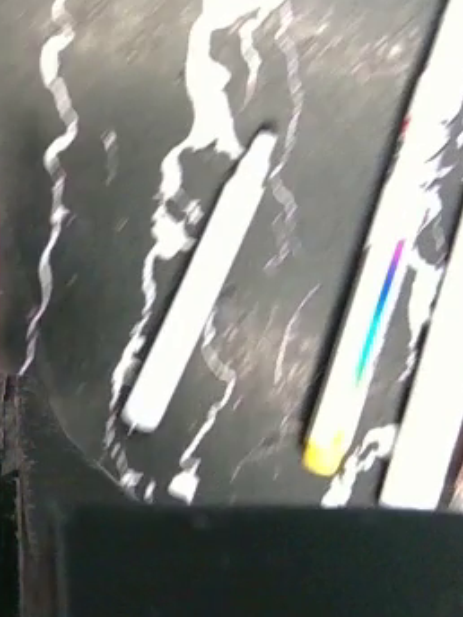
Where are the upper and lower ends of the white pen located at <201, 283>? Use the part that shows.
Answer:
<269, 131> and <136, 429>
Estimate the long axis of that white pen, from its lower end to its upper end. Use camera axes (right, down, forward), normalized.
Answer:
(0.40, -0.90, -0.15)
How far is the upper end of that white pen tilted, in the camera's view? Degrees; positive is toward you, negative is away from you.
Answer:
8
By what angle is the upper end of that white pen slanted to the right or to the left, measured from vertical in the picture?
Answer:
Right by 24 deg
